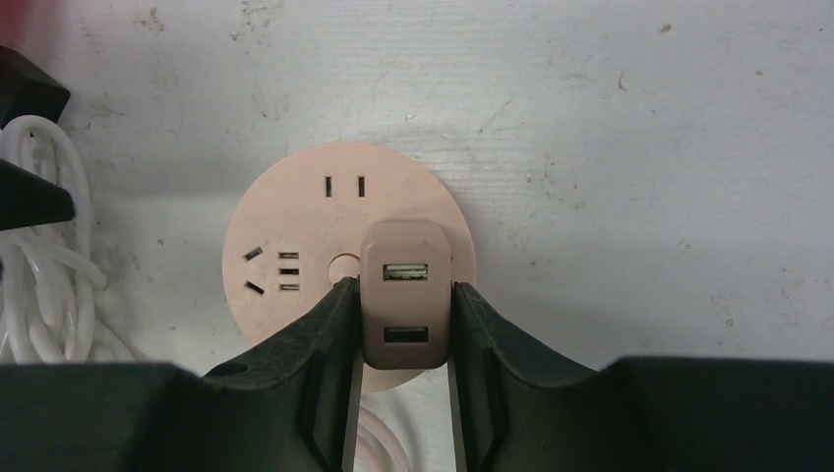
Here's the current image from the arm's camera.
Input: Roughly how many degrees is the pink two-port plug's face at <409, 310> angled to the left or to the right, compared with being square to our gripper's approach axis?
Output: to the left by 5°
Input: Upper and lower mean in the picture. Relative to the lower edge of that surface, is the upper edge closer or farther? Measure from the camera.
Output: closer
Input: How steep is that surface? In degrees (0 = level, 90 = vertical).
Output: 11°
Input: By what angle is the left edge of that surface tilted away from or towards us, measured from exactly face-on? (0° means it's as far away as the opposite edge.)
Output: away from us by 4°
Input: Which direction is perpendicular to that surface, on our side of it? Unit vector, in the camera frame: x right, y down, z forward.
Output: x=-0.05, y=0.14, z=-0.99
